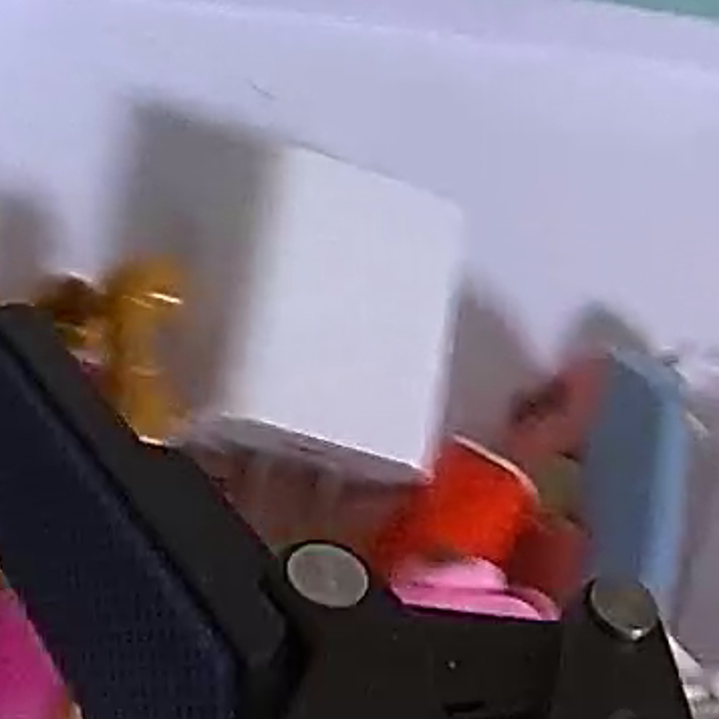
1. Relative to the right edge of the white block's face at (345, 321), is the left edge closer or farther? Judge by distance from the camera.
Closer.
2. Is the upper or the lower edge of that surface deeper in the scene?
Upper.
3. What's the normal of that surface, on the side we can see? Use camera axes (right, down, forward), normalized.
(0.53, -0.25, -0.81)
